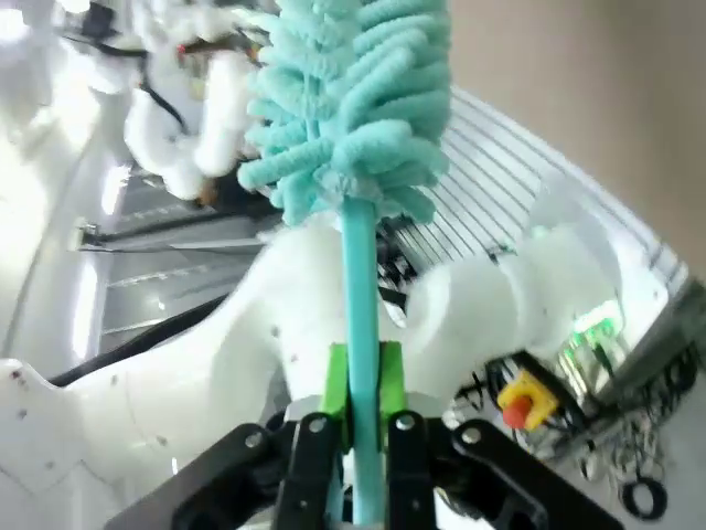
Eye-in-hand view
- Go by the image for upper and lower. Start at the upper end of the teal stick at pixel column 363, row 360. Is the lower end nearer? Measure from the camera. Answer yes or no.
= No
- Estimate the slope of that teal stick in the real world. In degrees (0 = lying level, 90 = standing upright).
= 8°
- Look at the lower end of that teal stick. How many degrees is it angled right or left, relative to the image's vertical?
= 3° right
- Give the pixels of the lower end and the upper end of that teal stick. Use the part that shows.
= column 370, row 524 and column 355, row 197
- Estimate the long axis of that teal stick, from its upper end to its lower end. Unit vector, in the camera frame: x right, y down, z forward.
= (0.05, 0.99, 0.10)
